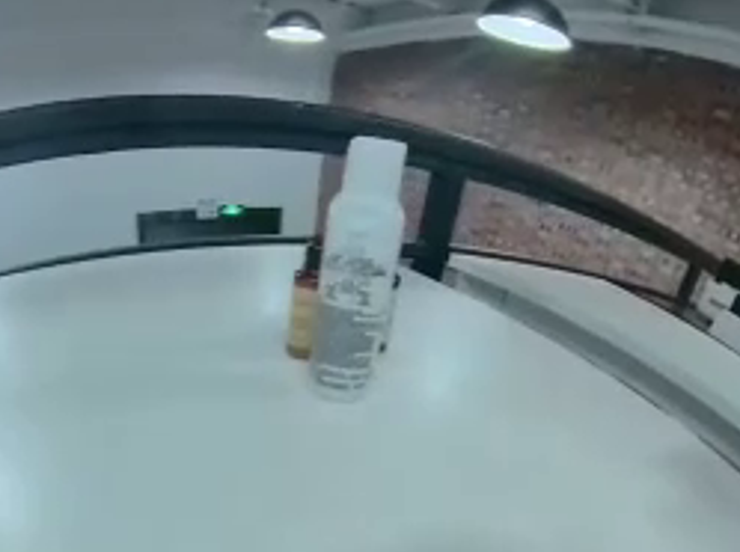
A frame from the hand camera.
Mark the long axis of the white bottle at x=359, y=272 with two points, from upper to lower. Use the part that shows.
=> x=382, y=138 and x=336, y=397
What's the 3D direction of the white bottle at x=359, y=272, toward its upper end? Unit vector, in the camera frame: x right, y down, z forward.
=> [0.18, -0.98, -0.12]
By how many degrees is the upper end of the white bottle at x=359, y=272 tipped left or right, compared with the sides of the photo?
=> 10° right.
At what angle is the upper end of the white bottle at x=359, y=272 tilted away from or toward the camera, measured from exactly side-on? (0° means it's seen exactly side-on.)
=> 7° toward.
